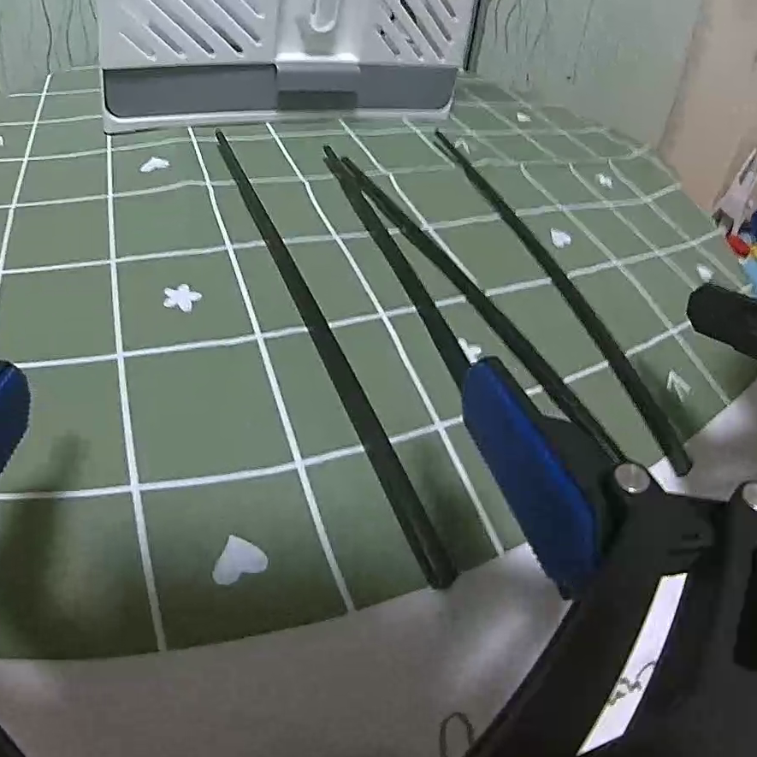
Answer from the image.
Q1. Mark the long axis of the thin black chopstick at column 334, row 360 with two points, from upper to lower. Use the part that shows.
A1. column 216, row 131 and column 448, row 587

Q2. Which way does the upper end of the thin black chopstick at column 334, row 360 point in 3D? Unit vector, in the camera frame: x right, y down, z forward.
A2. (-0.44, -0.77, 0.46)

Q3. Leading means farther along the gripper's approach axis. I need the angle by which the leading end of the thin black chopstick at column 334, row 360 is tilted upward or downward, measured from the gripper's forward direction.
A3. Up by 22 deg

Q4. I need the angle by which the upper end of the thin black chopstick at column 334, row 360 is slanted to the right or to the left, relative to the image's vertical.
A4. Left by 27 deg

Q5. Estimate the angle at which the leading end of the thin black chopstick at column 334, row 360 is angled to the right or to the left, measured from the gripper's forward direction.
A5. Left by 17 deg

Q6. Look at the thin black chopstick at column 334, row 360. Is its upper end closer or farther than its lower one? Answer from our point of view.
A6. Farther

